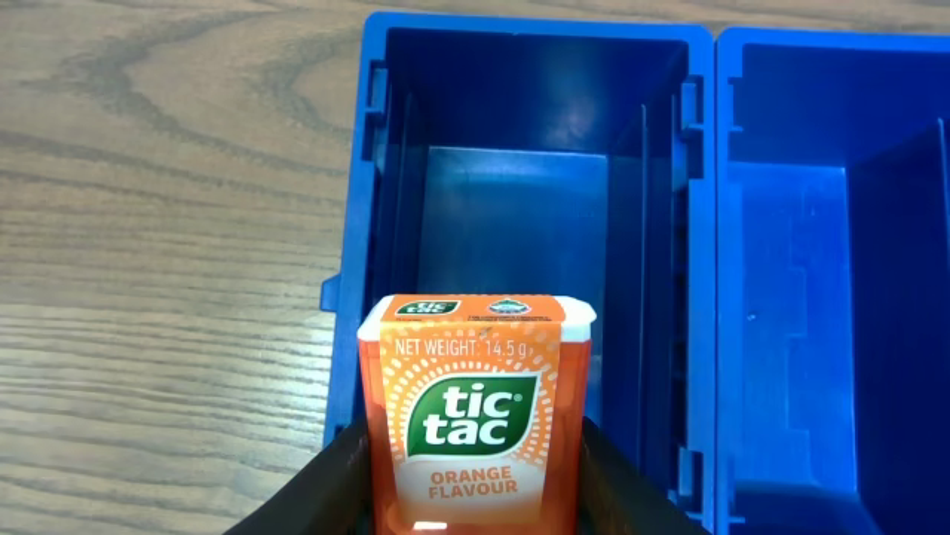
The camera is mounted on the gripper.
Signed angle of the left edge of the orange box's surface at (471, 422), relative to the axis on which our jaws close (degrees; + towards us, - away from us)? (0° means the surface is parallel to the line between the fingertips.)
2
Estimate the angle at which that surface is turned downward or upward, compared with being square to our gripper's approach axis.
13 degrees upward
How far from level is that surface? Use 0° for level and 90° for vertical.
22 degrees
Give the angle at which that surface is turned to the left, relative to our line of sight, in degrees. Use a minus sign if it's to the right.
2
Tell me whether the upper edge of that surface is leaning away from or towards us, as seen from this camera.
towards us
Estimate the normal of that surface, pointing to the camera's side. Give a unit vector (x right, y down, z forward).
x=-0.02, y=0.24, z=-0.97
